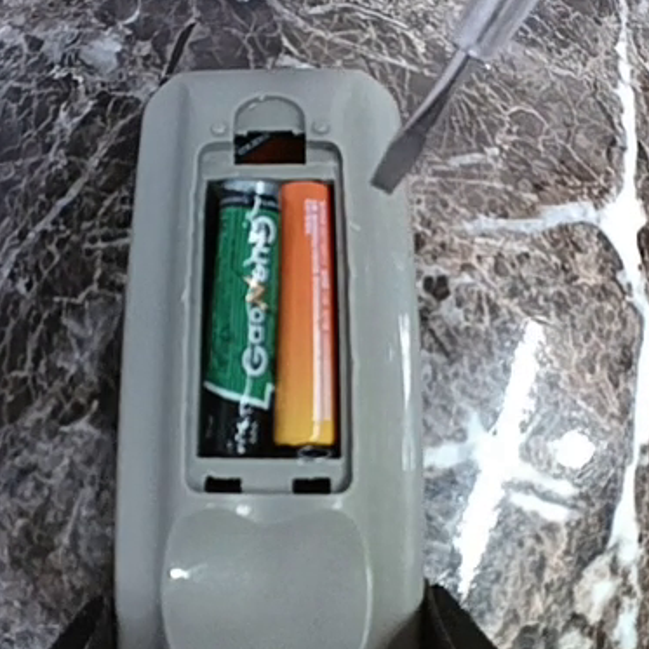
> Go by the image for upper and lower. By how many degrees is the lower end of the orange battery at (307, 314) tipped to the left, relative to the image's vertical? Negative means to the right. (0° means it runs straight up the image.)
2
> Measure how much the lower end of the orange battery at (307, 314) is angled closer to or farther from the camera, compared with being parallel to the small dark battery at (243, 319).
1 degree closer to the camera.
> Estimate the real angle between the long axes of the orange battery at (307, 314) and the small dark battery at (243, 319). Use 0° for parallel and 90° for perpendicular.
1 degree.
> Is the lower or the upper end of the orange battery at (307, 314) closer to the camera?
The lower end.
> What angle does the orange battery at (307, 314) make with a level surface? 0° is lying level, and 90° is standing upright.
2 degrees.
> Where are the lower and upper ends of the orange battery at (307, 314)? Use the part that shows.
(301, 446) and (311, 181)
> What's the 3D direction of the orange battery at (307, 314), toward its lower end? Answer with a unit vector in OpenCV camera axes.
x=-0.03, y=0.97, z=-0.24
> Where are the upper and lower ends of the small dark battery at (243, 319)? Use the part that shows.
(253, 180) and (233, 458)
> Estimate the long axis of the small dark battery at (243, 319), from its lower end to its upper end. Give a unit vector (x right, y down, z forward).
x=0.04, y=-0.98, z=0.22
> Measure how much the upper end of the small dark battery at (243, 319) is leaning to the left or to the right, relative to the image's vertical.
4 degrees to the right.
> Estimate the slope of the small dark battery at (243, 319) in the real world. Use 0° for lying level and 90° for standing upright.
3 degrees.
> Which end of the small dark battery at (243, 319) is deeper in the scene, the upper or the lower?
The upper end.
